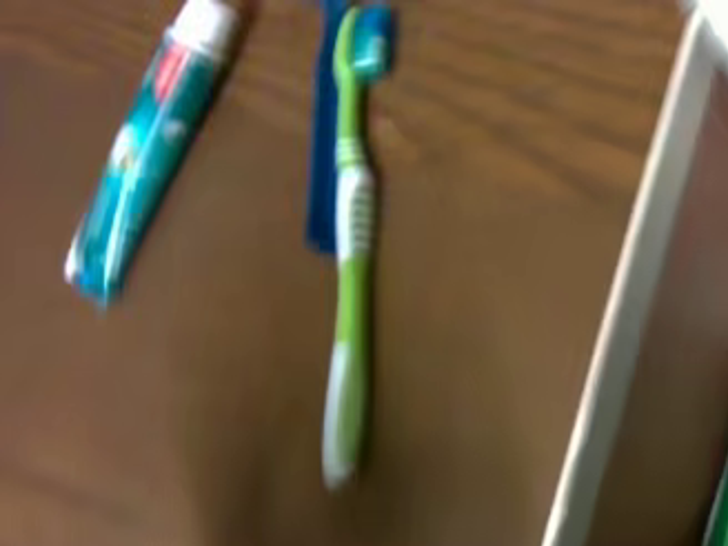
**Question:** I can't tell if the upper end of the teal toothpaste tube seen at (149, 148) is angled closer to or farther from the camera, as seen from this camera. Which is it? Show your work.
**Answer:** Ends: upper (217, 0); lower (81, 296)
Axis, lower to upper (right, down, forward): x=0.45, y=-0.85, z=-0.27
Result: Closer

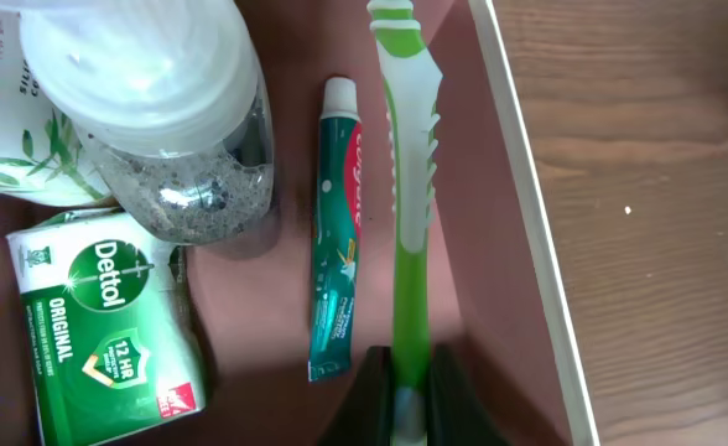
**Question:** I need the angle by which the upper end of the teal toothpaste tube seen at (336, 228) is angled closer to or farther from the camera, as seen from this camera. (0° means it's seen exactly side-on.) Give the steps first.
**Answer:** Ends: upper (341, 78); lower (331, 380)
Axis, lower to upper (right, down, forward): x=0.03, y=-0.99, z=0.11
Result: Farther by 6 deg

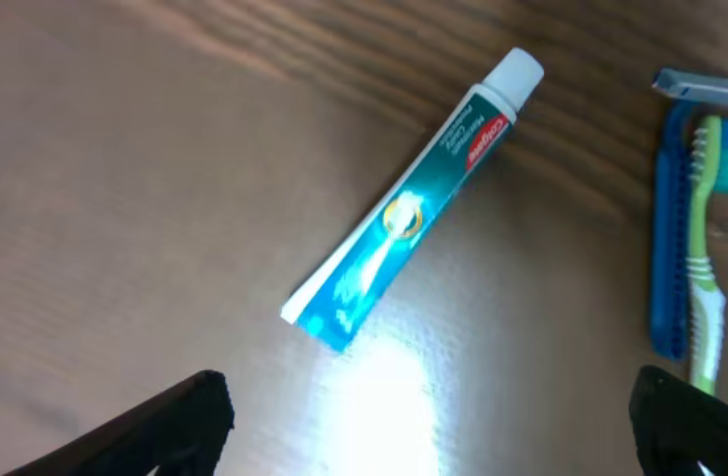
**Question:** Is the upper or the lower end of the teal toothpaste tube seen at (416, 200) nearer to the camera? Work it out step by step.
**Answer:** Ends: upper (532, 57); lower (306, 336)
Axis, lower to upper (right, down, forward): x=0.59, y=-0.75, z=-0.29
Result: Upper

